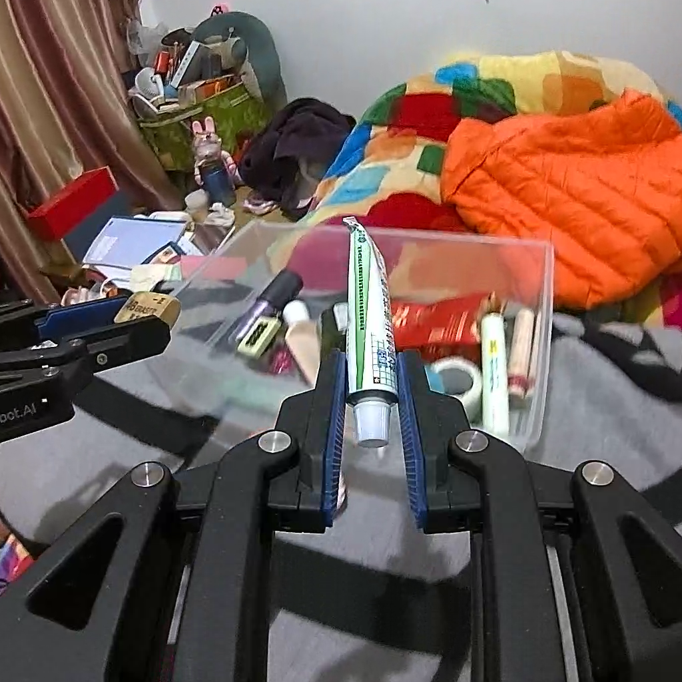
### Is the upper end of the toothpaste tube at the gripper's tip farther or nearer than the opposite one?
farther

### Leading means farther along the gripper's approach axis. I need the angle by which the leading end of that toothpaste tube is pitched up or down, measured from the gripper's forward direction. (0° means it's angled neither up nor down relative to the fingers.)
up by 29 degrees

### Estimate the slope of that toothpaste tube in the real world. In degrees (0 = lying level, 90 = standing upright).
10 degrees

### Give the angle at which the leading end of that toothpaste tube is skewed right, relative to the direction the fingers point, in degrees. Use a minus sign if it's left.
-3

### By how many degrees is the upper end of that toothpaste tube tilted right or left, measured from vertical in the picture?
left by 4 degrees

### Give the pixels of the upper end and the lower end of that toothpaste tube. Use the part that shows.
(362, 216) and (377, 447)

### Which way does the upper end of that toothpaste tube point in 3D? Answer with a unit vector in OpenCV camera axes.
[-0.01, -0.81, 0.58]

